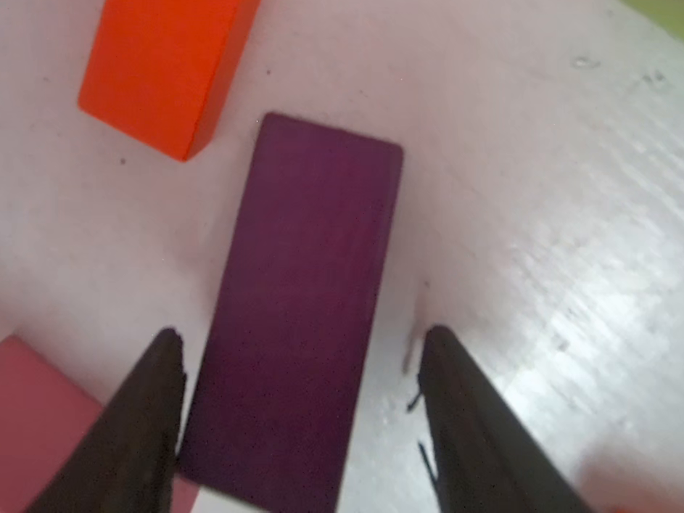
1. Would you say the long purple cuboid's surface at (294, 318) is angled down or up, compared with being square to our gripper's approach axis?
up
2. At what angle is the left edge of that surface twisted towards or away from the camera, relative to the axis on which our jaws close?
away from the camera by 7 deg
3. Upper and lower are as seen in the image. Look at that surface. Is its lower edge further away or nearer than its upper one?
further away
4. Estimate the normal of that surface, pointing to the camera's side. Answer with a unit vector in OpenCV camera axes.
x=-0.04, y=0.18, z=-0.98
